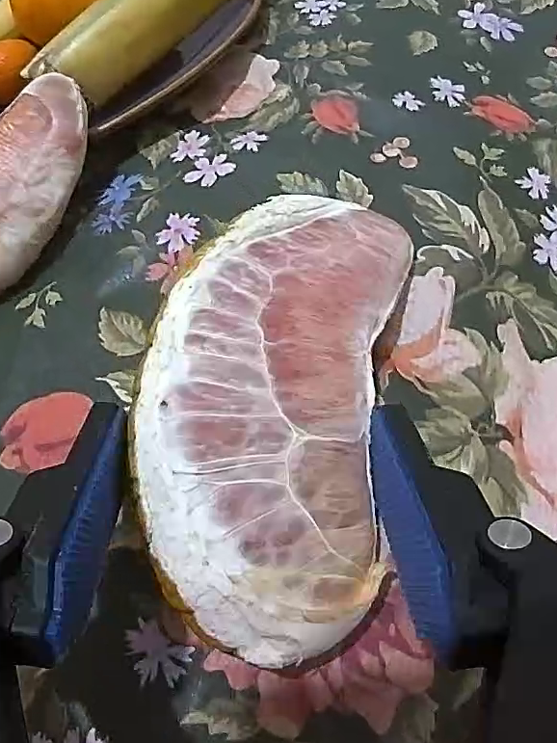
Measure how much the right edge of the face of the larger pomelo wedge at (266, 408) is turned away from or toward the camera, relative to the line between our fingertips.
13 deg away
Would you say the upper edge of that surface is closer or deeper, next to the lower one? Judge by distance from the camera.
Deeper
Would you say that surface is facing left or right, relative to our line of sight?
Right
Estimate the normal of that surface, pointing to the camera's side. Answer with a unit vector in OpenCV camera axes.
x=0.27, y=-0.45, z=-0.85
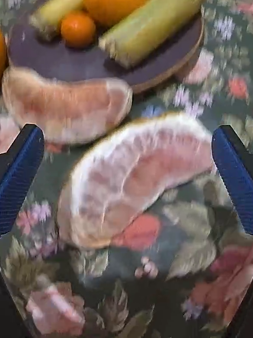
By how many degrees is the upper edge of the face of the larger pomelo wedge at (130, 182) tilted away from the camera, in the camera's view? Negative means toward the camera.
0
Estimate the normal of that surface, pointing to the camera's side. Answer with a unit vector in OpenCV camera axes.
x=0.22, y=-0.05, z=-0.97
